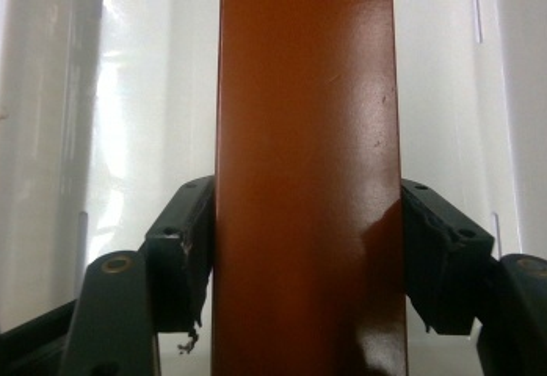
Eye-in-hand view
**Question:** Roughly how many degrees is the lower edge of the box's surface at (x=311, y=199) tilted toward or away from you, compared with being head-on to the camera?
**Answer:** toward me by 4 degrees

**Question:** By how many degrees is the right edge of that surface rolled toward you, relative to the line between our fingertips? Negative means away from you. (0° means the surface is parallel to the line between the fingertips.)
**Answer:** -3

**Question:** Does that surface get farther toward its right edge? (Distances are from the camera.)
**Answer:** yes

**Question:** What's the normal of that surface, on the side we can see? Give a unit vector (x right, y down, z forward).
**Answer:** (0.07, -0.11, -0.99)

